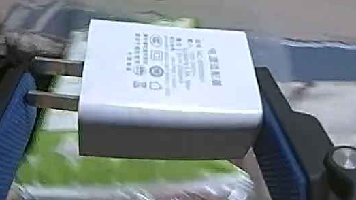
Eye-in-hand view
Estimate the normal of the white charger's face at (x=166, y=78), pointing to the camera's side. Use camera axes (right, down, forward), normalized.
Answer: [0.16, -0.56, -0.82]
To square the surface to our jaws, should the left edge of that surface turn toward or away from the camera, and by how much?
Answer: turn it 4° away from the camera
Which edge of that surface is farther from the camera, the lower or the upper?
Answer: the upper edge
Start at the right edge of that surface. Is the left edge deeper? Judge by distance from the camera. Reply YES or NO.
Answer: NO
